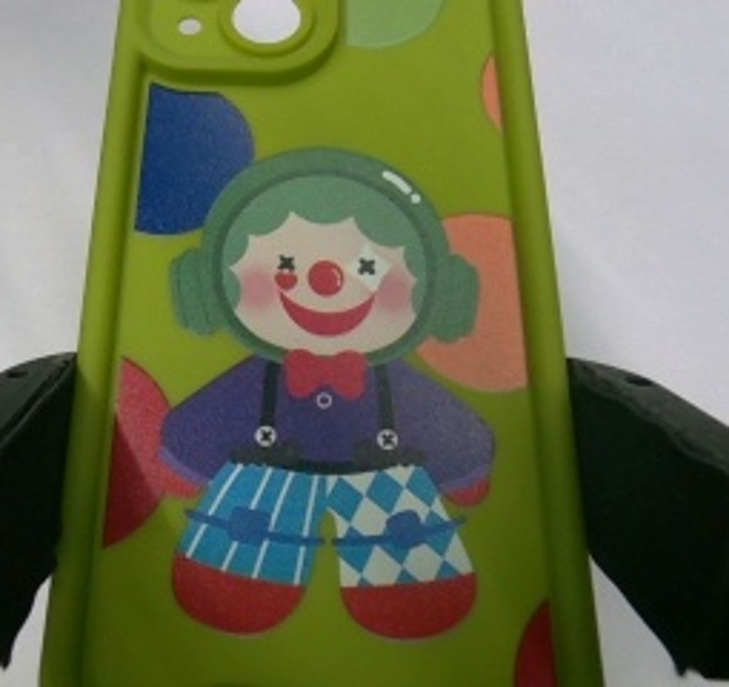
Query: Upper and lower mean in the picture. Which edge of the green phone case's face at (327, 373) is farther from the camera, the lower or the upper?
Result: the upper edge
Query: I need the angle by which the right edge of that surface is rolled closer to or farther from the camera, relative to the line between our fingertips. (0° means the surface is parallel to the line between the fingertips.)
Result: 1 deg closer to the camera
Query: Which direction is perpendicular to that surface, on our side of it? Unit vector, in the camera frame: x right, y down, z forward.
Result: x=0.15, y=-0.28, z=-0.95
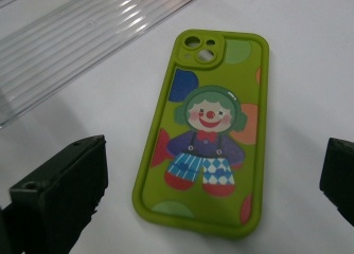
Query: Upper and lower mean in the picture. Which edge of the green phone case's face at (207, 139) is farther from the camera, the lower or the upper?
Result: the upper edge
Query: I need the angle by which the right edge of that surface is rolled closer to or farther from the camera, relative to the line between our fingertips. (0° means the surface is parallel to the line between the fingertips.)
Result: 5 deg closer to the camera
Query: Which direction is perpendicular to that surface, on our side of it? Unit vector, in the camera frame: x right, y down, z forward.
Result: x=-0.14, y=-0.43, z=-0.89
